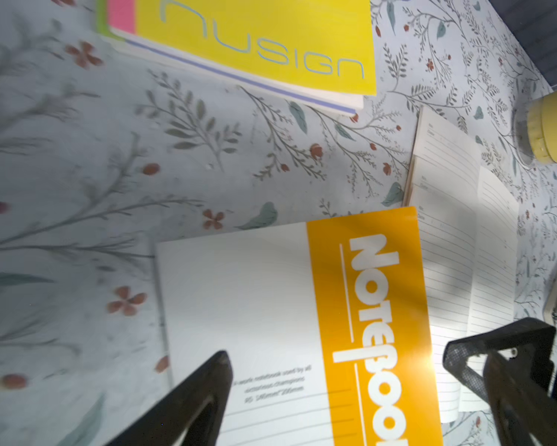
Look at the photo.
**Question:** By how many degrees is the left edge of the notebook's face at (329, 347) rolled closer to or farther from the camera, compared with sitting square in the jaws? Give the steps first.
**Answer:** Normal (right, down, forward): [-0.40, 0.06, -0.91]
Line between the fingertips: [0.95, 0.00, -0.30]
Result: 6° farther.

